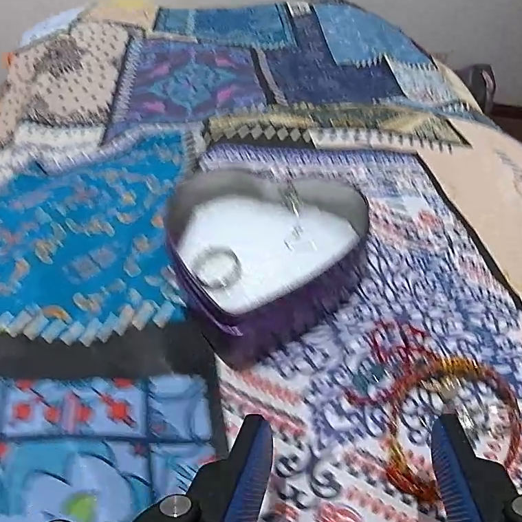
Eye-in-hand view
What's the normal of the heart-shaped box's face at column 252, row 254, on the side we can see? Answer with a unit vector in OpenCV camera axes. (-0.01, -0.70, -0.72)
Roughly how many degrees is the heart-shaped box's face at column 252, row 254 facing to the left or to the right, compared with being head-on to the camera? 2 deg left
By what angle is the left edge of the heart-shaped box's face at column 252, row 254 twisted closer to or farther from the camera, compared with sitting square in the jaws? 8 deg closer
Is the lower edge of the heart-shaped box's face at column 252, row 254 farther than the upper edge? Nope
